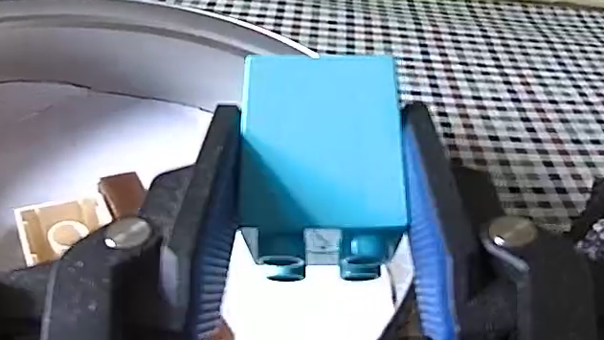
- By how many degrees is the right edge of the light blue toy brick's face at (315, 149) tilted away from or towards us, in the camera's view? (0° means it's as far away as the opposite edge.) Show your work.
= Normal (right, down, forward): x=0.00, y=-0.29, z=-0.96
Result: Away by 1°.
